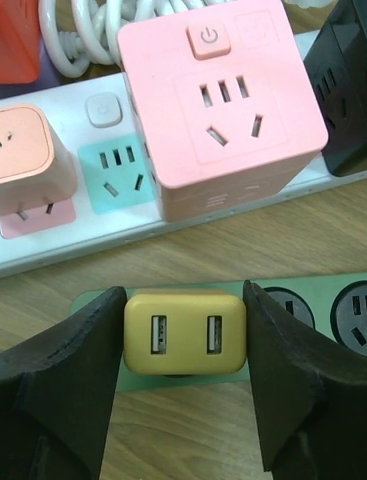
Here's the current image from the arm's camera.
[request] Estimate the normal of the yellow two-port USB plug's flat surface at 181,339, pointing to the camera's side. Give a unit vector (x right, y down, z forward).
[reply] (0.02, -0.06, -1.00)
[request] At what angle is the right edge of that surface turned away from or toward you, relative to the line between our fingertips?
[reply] away by 4 deg
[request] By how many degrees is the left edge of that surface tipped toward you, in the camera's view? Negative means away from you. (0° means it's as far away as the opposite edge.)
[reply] 1
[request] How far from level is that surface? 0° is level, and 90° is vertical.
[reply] 5 deg
